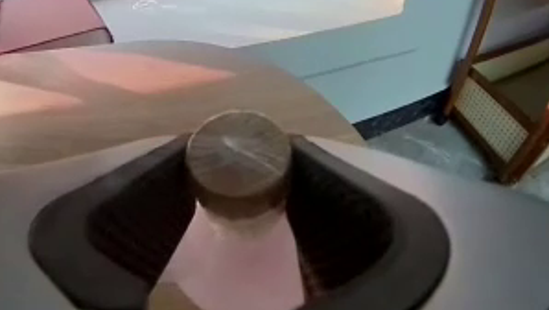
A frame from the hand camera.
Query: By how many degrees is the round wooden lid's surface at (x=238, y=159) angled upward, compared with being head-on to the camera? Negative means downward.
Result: 18
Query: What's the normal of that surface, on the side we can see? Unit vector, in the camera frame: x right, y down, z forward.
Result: x=0.06, y=-0.32, z=-0.94
